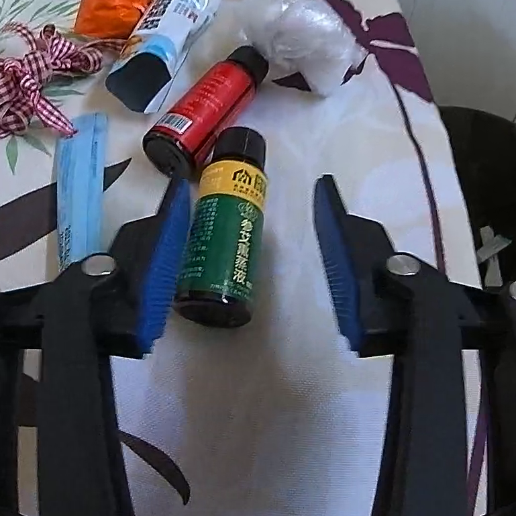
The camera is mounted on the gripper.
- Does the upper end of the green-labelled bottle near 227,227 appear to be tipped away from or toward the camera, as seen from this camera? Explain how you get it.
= Ends: upper 243,127; lower 210,327
Axis, lower to upper (right, down, forward): (0.09, -0.88, 0.46)
Result: Away.
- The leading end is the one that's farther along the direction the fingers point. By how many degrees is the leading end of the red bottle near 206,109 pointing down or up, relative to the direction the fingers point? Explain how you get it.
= Ends: upper 257,50; lower 157,169
Axis, lower to upper (right, down, forward): (0.43, -0.80, 0.41)
Fingers: (-0.01, -0.63, 0.78)
Result: Up by 24 deg.
